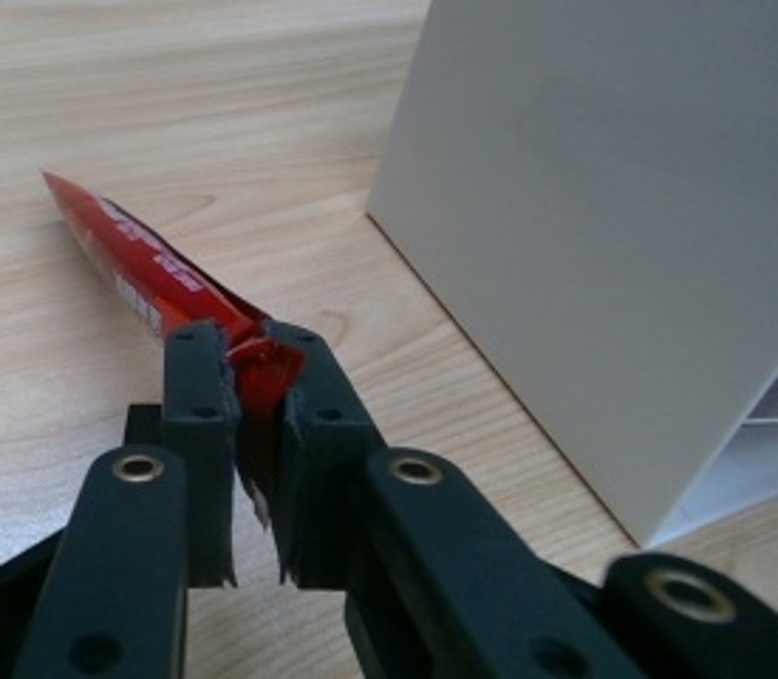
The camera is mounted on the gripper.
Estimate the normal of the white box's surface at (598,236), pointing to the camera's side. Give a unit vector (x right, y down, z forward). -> (-0.82, 0.25, -0.52)
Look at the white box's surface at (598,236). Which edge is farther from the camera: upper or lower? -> the lower edge
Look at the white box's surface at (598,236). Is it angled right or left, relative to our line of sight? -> left
